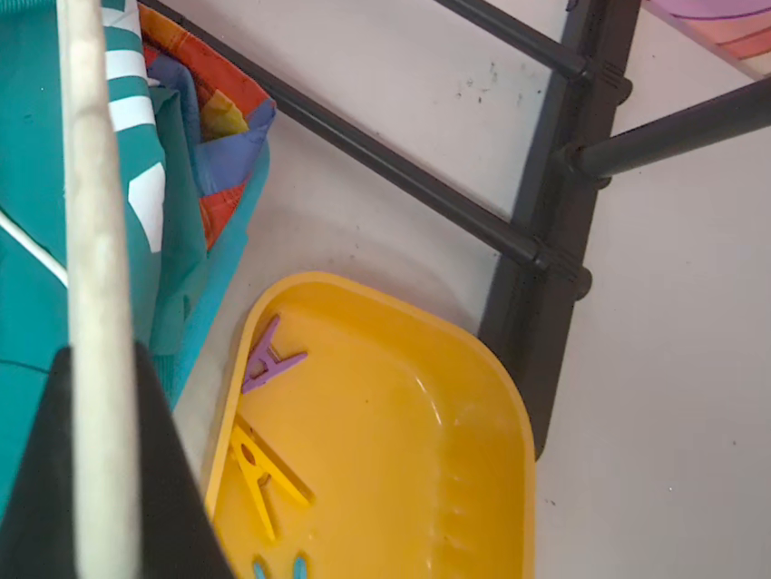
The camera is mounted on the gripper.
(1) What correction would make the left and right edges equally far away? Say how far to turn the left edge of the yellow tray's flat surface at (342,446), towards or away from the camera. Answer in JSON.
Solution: {"turn": "away", "degrees": 23}
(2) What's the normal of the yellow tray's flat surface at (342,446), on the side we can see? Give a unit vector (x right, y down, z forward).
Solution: (0.45, -0.13, -0.88)
